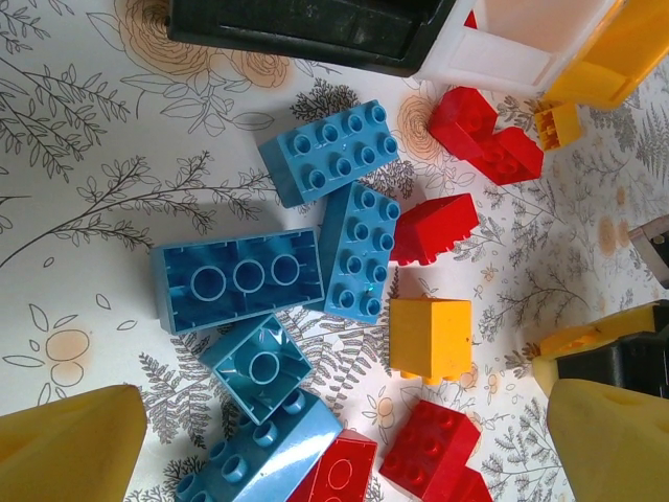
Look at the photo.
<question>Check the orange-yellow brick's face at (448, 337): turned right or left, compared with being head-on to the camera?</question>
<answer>right</answer>
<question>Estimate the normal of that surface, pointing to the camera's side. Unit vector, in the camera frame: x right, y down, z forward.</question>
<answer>(0.55, -0.04, -0.84)</answer>
